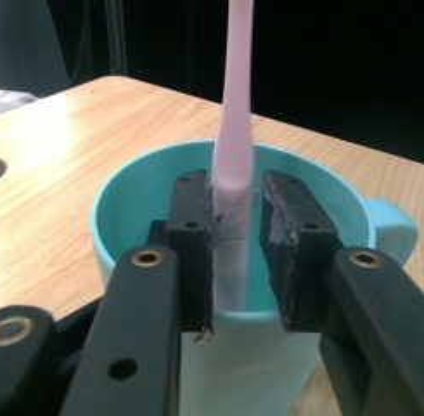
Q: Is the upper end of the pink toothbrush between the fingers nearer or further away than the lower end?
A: nearer
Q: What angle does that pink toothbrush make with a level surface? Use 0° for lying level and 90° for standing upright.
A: 69°
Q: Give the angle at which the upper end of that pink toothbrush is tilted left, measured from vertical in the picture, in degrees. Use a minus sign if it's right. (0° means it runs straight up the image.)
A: -2
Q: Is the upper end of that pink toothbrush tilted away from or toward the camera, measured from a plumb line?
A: away from the camera
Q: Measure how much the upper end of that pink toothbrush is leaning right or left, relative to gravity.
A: 4° left
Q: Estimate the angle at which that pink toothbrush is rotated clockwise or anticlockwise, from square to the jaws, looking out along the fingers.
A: 1° clockwise
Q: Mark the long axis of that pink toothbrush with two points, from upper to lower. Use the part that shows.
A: (241, 0) and (228, 309)
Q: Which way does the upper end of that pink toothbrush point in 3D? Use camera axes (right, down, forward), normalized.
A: x=0.02, y=-0.96, z=-0.27
